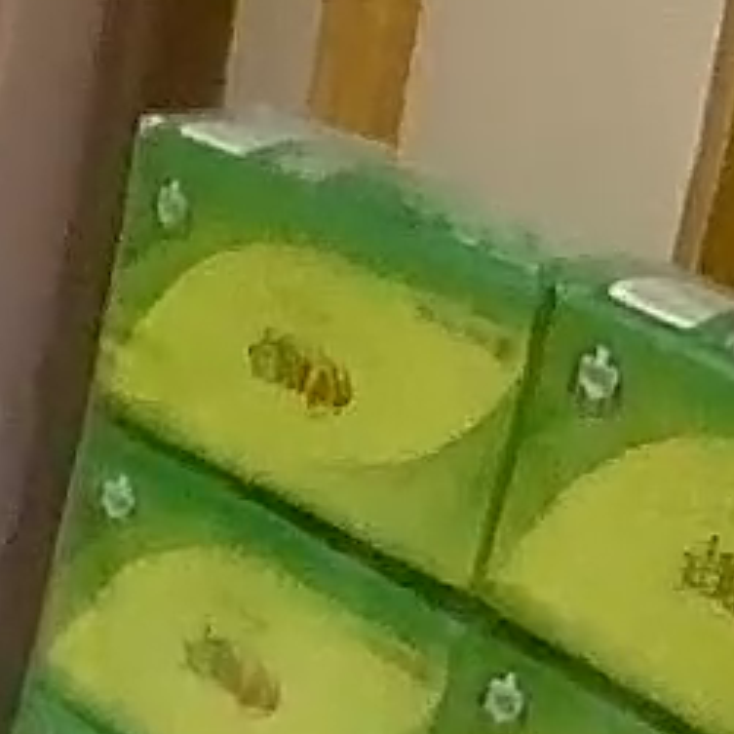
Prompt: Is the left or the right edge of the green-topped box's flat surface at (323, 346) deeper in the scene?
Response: the left edge

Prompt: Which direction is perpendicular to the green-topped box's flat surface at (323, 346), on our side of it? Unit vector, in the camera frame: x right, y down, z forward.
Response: x=-0.56, y=0.00, z=-0.83

